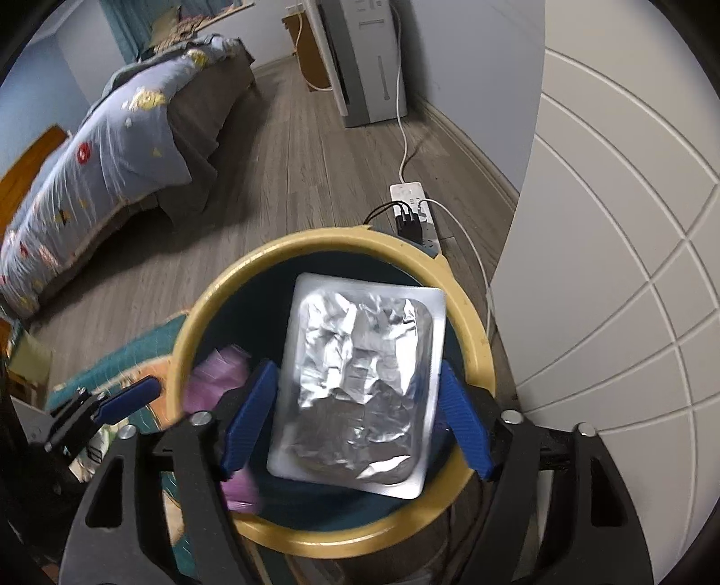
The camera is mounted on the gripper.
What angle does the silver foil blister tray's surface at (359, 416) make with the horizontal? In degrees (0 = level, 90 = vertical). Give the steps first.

Normal (right, down, forward): x=0.01, y=-0.19, z=-0.98
Up: x=-0.18, y=-0.49, z=-0.85
Result: 22 degrees

